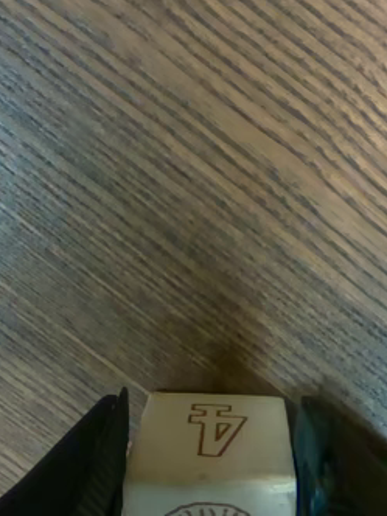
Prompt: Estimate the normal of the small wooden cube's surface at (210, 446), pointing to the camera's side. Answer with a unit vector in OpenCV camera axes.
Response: (-0.01, -0.97, -0.24)

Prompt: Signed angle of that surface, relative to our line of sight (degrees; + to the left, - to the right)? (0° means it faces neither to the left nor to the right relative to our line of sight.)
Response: 1

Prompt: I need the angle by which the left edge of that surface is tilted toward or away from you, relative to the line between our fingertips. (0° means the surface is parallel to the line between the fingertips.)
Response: 1° away

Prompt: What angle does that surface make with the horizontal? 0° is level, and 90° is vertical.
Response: 90°

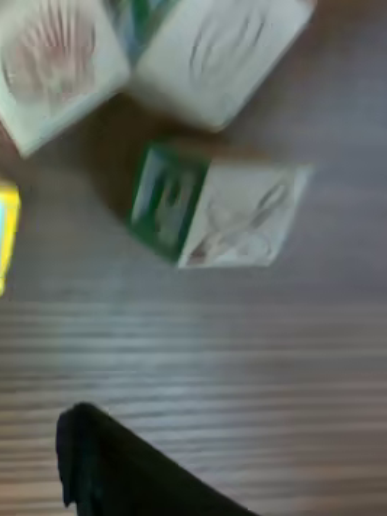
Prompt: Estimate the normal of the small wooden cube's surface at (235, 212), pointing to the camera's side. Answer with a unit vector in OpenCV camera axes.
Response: (0.54, 0.46, -0.70)

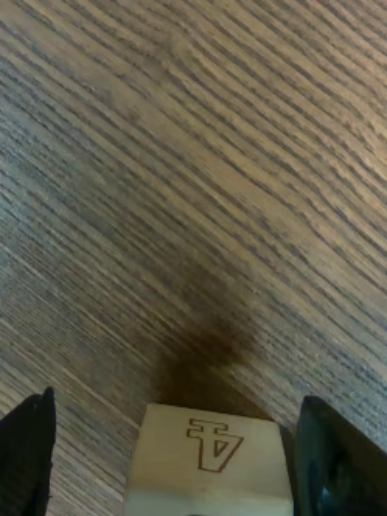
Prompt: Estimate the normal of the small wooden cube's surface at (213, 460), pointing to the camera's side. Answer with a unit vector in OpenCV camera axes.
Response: (0.12, -0.98, -0.17)

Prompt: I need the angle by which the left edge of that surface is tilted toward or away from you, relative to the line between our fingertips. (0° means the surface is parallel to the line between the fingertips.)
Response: 6° toward

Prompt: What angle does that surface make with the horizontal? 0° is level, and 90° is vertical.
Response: 88°

